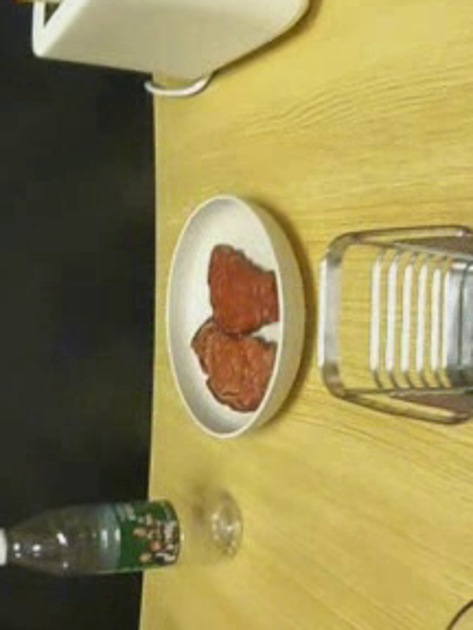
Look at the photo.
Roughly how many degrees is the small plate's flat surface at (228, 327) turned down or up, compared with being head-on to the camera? 7 degrees down
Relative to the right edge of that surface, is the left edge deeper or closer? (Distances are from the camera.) deeper
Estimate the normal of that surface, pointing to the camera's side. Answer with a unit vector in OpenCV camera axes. (-0.88, 0.05, -0.48)
